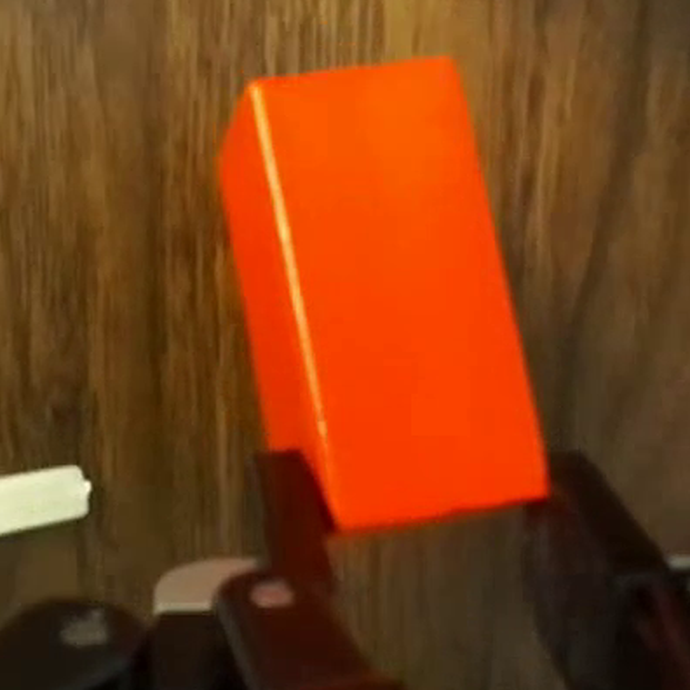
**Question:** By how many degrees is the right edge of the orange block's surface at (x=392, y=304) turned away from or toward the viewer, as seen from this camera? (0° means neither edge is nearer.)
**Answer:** Away by 17 degrees

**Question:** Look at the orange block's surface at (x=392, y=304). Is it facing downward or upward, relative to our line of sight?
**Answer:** Up

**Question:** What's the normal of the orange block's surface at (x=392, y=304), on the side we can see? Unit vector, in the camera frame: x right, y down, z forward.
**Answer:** (0.26, -0.18, -0.95)

